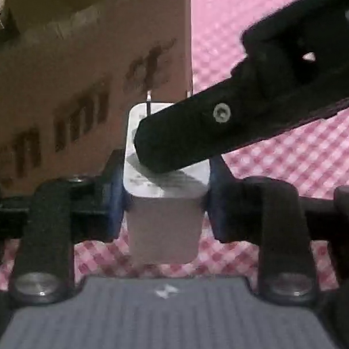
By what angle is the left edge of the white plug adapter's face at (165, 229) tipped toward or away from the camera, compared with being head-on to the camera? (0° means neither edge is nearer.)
away by 3 deg
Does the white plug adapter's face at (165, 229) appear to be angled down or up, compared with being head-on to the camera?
down
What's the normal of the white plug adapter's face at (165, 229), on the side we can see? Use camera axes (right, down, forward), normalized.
[-0.02, 0.77, -0.63]
